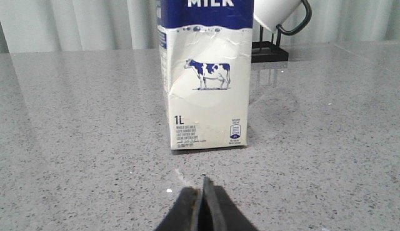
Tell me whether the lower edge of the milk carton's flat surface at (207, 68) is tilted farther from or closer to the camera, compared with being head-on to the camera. Farther
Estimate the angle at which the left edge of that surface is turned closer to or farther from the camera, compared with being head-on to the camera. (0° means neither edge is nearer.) 7 degrees closer
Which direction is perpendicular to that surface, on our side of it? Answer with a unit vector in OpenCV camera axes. (0.10, 0.35, -0.93)
